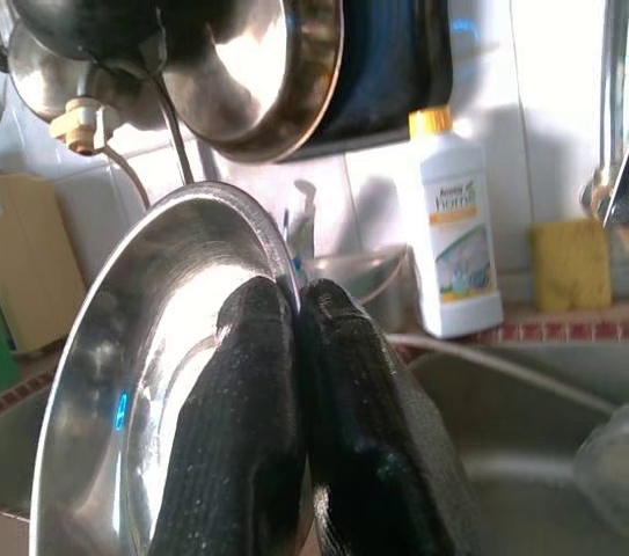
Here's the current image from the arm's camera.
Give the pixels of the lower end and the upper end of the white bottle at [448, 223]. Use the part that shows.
[465, 336] and [430, 108]
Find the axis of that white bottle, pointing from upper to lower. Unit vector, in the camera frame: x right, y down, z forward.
[0.20, 0.96, 0.21]
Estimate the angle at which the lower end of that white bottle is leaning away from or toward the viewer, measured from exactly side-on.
9° away
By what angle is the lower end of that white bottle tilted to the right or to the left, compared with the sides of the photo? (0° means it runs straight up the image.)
9° right
